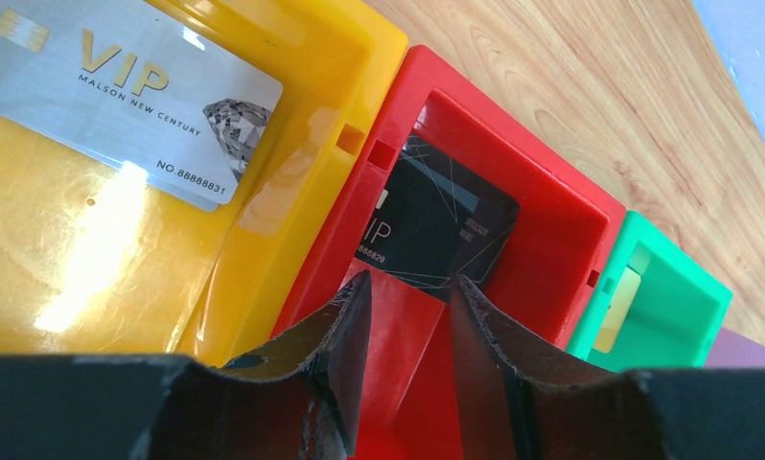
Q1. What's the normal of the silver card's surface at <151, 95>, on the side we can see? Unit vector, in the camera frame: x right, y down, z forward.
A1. [0.43, 0.19, -0.88]

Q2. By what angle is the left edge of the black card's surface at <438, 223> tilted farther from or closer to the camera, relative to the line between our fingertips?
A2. closer to the camera by 28°

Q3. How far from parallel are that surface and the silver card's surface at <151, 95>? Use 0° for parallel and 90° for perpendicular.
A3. 2°

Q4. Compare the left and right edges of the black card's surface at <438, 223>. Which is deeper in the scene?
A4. the right edge

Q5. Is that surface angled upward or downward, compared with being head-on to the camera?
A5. downward

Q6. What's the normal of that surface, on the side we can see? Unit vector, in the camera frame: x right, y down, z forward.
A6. [0.41, 0.16, -0.90]

